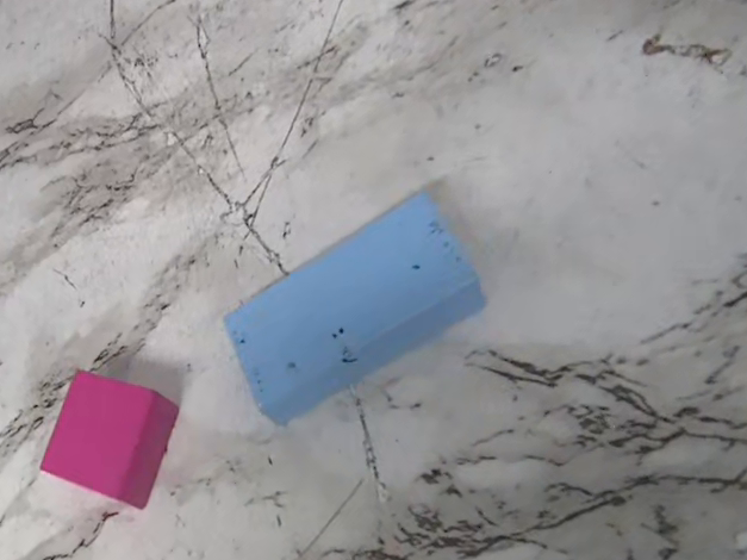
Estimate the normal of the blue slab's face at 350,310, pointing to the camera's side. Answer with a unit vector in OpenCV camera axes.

[-0.28, -0.42, -0.86]

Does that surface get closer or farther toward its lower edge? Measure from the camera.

closer

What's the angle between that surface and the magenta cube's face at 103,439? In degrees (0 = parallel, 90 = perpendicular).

1°

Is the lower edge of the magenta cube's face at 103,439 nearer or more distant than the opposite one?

nearer

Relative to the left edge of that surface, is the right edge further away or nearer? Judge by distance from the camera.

nearer

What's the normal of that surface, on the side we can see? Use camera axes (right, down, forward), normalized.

[-0.27, -0.42, -0.87]

